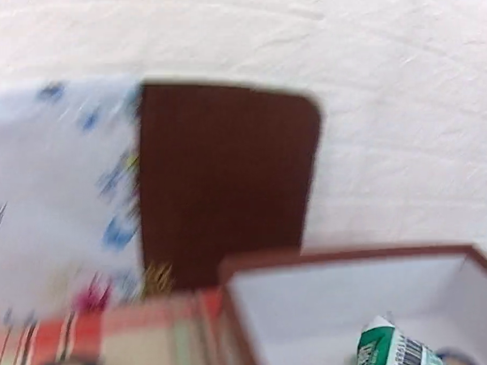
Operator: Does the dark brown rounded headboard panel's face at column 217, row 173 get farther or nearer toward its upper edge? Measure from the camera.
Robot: nearer
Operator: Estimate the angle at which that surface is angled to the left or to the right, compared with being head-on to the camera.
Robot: 14 degrees to the right
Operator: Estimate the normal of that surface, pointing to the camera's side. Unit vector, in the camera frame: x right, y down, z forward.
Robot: x=0.29, y=0.27, z=-0.92
